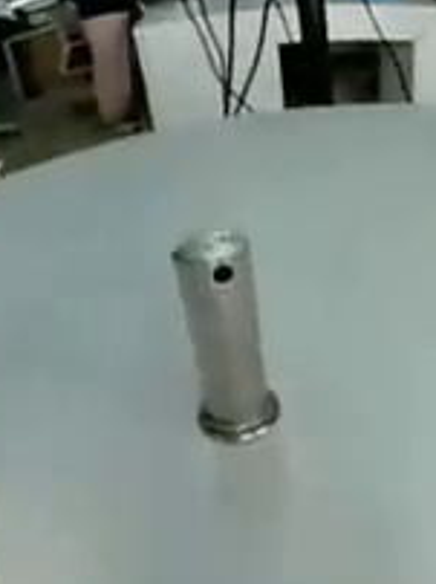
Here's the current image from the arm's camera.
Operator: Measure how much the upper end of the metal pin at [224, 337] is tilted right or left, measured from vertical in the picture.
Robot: 10° left
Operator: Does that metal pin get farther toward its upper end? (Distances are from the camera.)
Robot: no
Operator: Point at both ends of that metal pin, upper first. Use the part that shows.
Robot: [206, 232] and [243, 442]
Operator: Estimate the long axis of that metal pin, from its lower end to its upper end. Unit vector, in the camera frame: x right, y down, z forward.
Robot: [-0.15, -0.86, -0.48]
